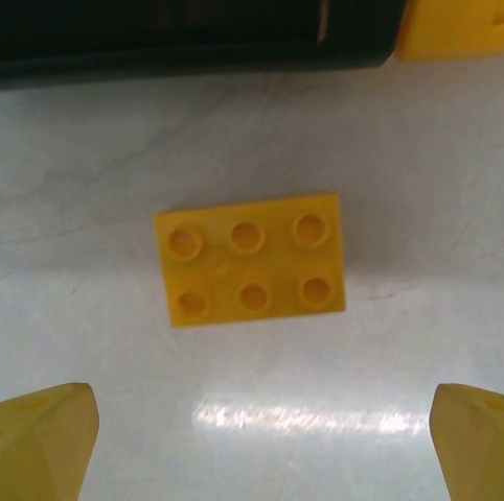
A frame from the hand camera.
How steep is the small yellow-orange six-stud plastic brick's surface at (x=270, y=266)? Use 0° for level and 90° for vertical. 2 degrees.
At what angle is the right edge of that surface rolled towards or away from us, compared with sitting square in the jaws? Towards us by 4 degrees.
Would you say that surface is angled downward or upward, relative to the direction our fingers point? Upward.
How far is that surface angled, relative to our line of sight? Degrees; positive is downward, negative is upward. 13
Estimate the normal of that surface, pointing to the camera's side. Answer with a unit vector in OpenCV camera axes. x=-0.08, y=0.18, z=-0.98
